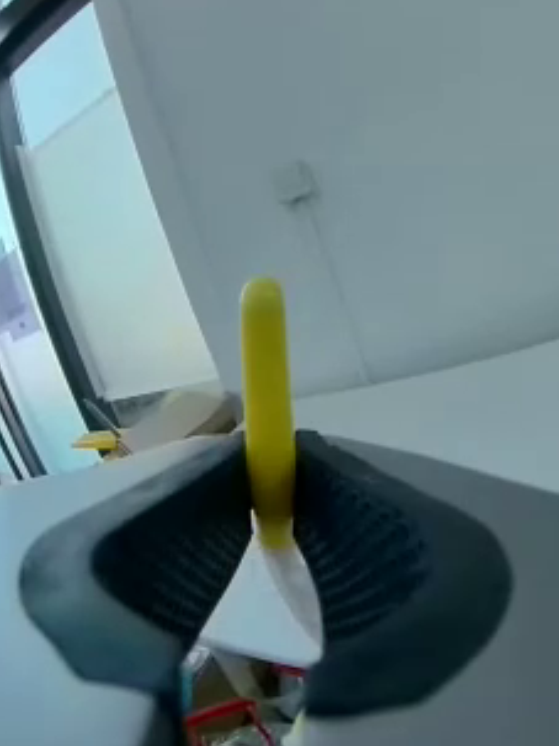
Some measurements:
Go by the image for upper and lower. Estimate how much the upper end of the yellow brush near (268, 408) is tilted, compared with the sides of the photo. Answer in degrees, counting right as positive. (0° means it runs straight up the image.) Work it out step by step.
Ends: upper (262, 279); lower (275, 548)
Result: -3
